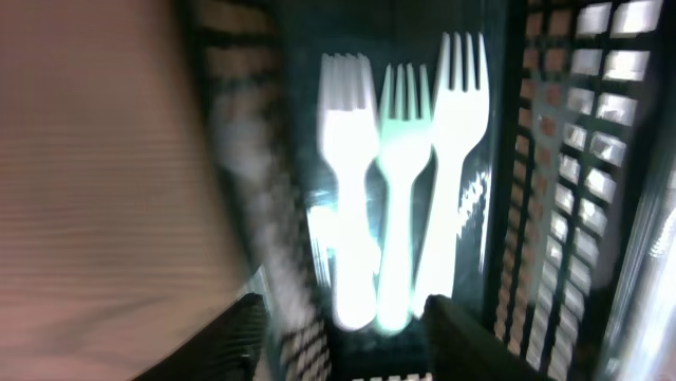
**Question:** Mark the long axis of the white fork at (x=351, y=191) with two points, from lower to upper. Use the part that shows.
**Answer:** (x=355, y=329) and (x=347, y=54)

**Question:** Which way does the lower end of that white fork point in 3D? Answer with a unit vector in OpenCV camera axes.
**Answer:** [0.04, 0.90, 0.43]

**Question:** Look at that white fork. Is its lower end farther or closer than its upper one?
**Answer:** Farther

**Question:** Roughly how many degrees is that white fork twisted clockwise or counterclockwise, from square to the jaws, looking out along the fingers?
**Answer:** 3 degrees counterclockwise

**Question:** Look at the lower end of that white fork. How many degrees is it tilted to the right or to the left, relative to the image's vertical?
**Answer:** 2 degrees to the right

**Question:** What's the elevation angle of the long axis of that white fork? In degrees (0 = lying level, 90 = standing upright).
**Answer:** 2 degrees

